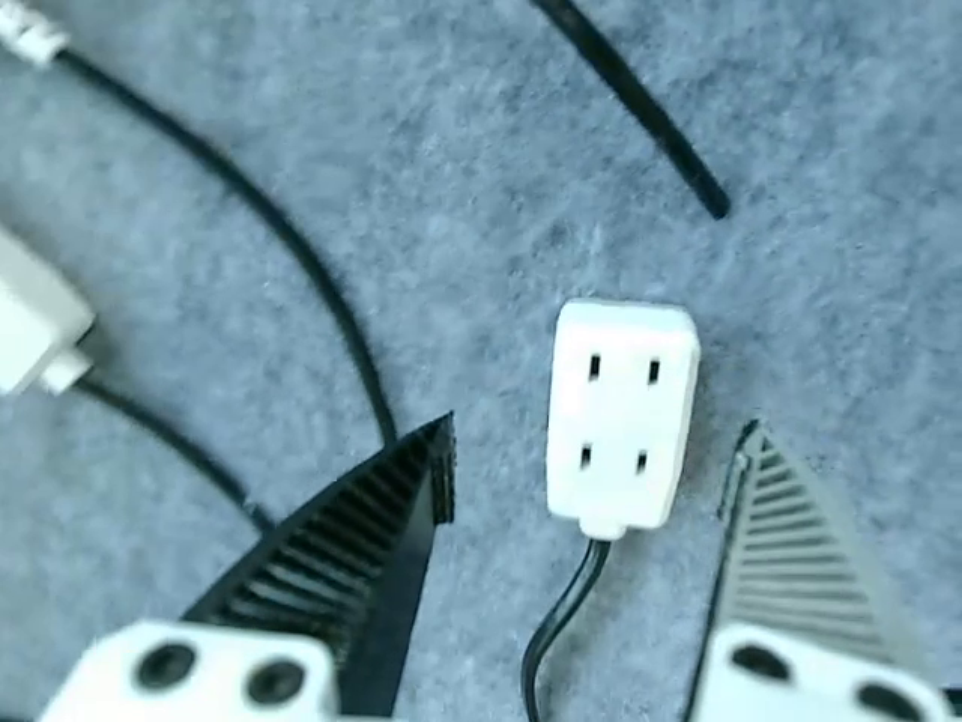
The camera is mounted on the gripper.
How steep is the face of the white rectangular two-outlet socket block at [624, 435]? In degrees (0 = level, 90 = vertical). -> 3 degrees.
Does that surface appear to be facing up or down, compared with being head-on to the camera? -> Down.
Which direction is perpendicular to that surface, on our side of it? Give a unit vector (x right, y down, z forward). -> (-0.18, 0.28, -0.94)
